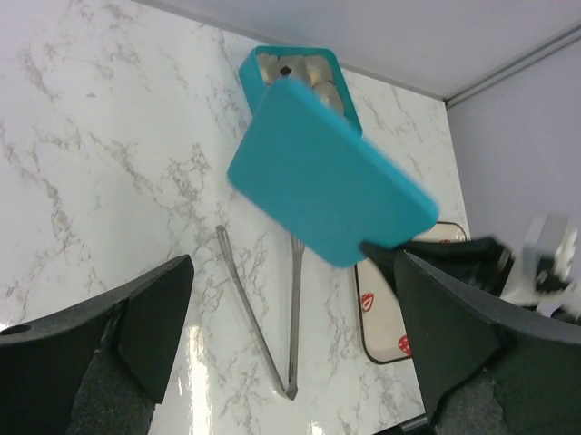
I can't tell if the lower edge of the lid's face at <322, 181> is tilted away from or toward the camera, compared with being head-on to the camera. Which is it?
away
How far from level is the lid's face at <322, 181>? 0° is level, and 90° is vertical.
87 degrees
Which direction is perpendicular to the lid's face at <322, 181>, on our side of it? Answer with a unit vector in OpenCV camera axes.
x=-0.52, y=0.65, z=-0.56
